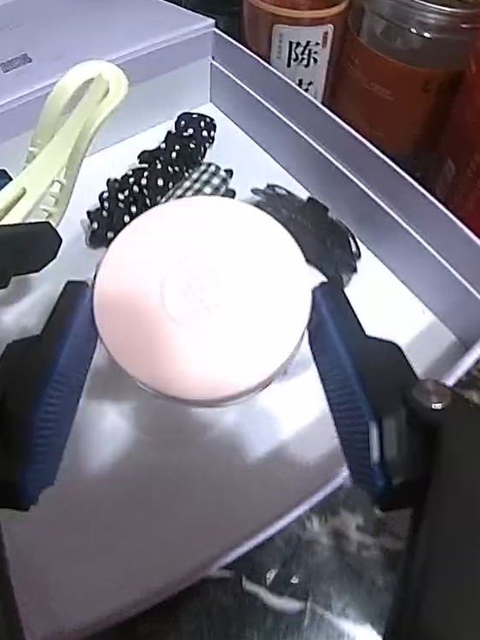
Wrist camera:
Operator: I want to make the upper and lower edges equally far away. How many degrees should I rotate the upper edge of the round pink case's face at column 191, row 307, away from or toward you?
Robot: Turn it toward me by 18 degrees.
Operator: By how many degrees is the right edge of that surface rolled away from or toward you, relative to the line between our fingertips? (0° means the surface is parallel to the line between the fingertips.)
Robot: Toward by 6 degrees.
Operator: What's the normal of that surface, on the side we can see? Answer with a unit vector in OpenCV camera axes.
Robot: [-0.04, -0.27, -0.96]
